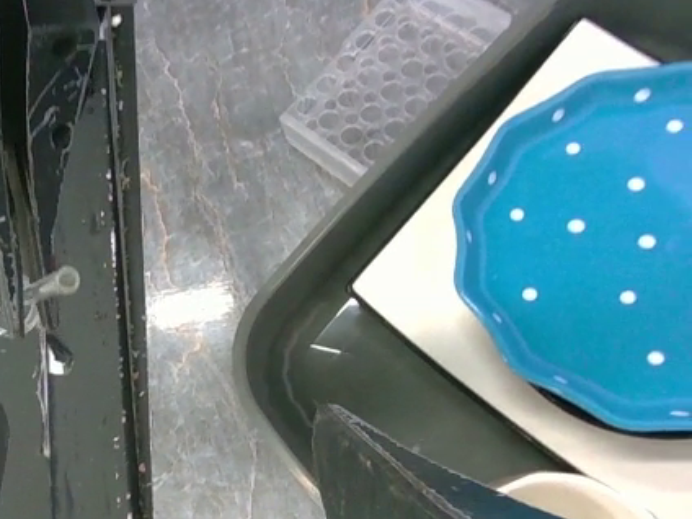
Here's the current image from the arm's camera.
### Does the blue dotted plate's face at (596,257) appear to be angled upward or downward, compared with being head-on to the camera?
Up.

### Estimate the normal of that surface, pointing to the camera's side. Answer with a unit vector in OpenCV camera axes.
x=-0.05, y=-0.37, z=-0.93

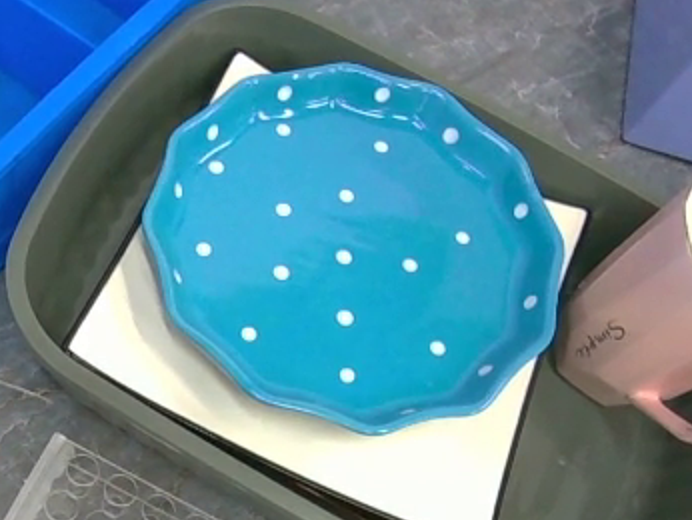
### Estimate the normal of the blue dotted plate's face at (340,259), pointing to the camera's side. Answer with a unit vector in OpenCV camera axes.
x=0.28, y=-0.53, z=-0.80

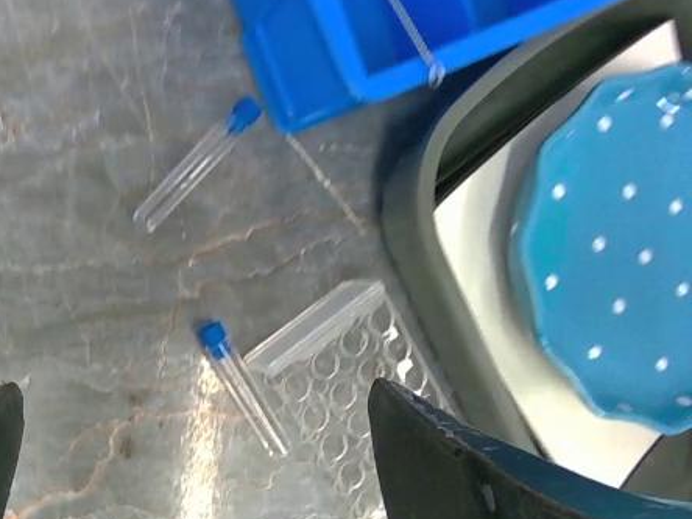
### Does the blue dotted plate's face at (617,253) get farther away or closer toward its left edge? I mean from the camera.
Closer.

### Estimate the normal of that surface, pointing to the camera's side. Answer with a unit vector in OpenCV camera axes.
x=0.45, y=-0.06, z=-0.89

